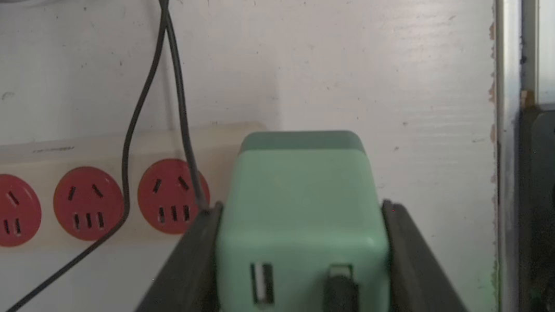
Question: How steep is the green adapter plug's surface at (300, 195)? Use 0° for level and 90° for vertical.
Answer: 83°.

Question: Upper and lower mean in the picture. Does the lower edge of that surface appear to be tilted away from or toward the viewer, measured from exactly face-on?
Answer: Toward the viewer.

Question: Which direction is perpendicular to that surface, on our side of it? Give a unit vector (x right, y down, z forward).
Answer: [-0.01, -0.84, -0.54]

